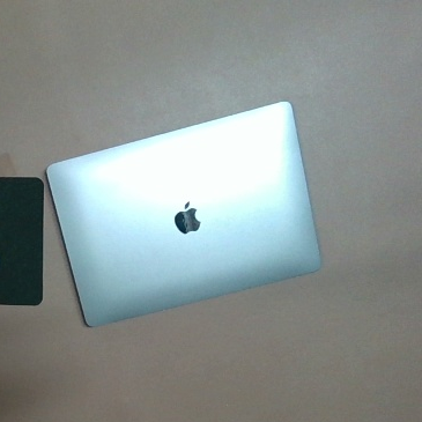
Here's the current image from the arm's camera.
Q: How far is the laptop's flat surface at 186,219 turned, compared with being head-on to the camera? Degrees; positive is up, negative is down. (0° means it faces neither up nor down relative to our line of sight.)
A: 0
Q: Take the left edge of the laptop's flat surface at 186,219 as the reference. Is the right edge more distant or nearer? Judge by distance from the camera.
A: More distant.
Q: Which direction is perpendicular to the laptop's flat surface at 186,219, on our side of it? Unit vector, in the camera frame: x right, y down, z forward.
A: x=0.29, y=-0.02, z=-0.96
